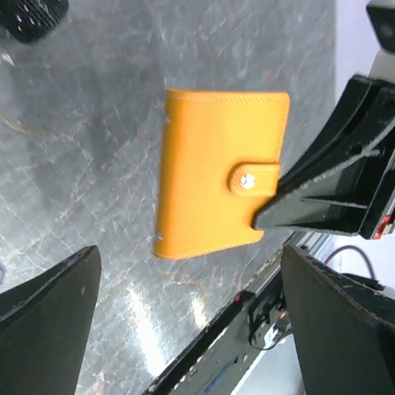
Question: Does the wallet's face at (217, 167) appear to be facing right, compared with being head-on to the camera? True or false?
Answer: True

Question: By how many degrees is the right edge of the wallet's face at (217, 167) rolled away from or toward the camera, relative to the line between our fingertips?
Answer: Away by 25°

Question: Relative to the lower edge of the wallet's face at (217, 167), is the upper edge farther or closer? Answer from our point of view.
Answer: Closer

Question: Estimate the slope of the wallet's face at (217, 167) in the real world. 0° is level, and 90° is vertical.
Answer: 28°

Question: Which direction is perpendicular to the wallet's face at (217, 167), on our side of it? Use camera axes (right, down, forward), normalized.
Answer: [0.43, 0.39, -0.81]

